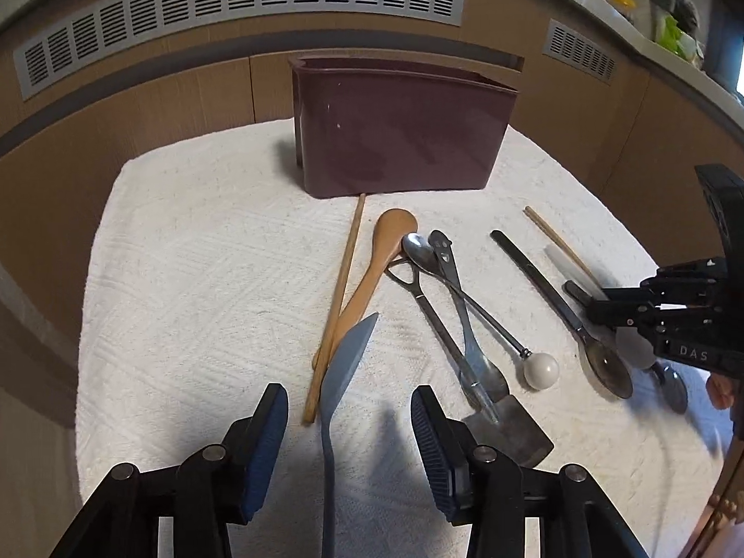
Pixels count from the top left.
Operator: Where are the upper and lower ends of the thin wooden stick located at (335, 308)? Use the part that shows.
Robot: (363, 193) and (307, 423)
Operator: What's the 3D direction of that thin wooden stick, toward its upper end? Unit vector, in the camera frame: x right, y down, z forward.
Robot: [0.13, -0.74, 0.66]
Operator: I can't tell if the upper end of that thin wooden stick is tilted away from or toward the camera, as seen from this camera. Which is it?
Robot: away
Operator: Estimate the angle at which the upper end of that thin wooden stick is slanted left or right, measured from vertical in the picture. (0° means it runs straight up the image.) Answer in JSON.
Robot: {"direction": "right", "degrees": 14}
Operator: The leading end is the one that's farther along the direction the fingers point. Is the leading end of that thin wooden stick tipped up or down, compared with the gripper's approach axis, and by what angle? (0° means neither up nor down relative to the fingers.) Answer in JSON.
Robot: {"direction": "up", "degrees": 39}
